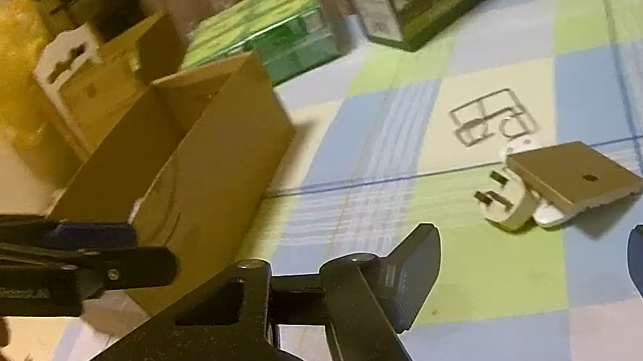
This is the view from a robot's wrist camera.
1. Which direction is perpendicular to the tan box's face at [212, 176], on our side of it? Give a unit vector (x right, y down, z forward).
(0.85, -0.09, -0.52)
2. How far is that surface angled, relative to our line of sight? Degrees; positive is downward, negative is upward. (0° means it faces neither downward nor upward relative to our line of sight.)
-7
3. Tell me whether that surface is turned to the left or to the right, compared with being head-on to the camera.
right
